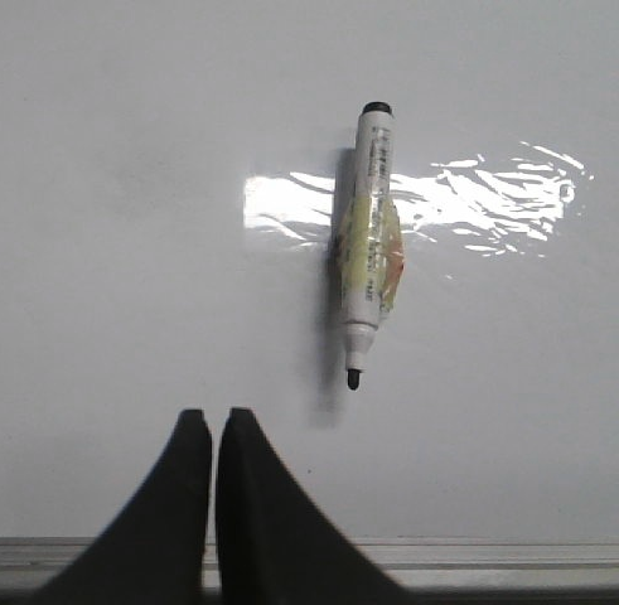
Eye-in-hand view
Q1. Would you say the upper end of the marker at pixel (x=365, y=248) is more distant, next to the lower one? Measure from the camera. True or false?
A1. true

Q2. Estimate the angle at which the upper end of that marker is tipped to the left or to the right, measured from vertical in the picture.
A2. 5 degrees right

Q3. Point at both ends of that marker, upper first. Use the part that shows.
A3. (x=377, y=102) and (x=354, y=390)

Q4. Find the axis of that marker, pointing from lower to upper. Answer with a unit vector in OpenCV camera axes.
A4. (0.10, -0.95, 0.29)

